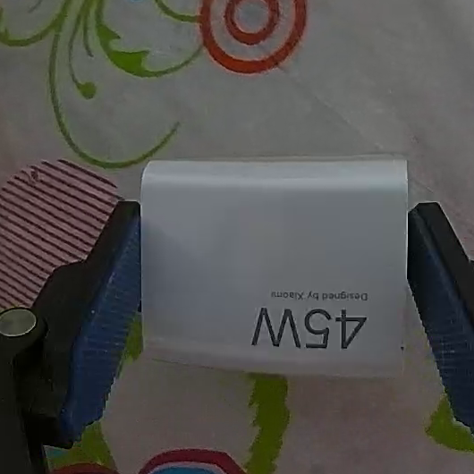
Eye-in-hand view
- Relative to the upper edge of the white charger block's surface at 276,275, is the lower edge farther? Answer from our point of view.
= Yes
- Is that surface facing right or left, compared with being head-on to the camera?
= Left
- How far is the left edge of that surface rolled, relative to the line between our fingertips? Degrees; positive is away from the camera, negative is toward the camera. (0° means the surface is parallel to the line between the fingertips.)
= 11
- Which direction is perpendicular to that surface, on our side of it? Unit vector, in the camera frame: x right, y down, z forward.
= (-0.27, 0.09, -0.96)
